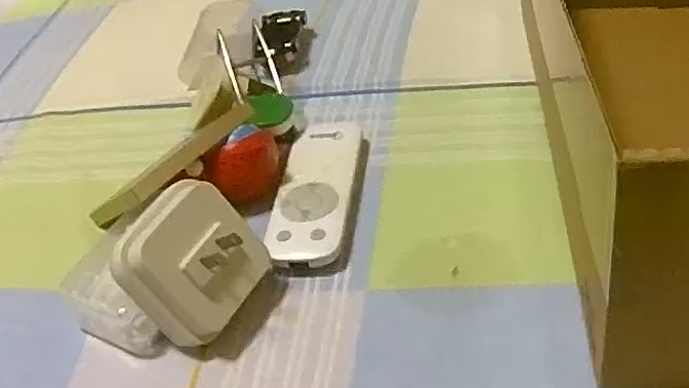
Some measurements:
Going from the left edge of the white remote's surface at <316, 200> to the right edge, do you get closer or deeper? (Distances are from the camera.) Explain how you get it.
Normal (right, down, forward): [-0.15, -0.75, -0.64]
Result: closer

